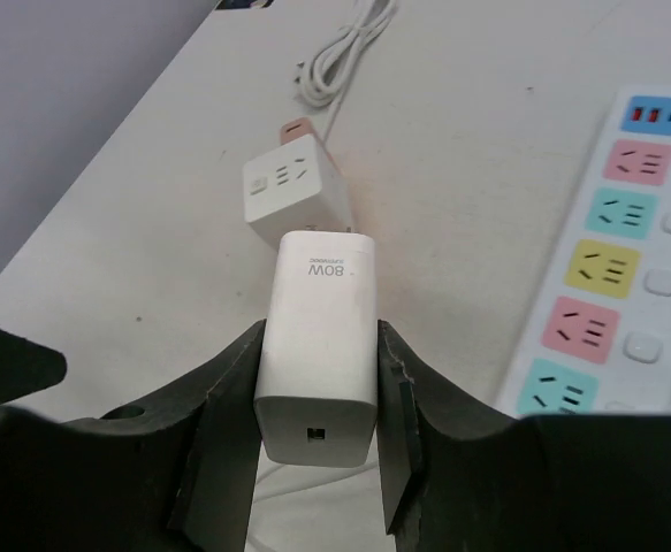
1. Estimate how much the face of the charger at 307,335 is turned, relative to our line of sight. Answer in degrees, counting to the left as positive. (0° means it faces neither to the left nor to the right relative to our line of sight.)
3
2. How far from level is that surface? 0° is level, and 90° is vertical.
21°
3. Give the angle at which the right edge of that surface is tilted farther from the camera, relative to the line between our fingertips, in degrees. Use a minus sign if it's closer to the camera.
1
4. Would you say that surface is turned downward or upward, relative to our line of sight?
upward
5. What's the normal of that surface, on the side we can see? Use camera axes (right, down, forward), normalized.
(0.01, -0.57, -0.82)
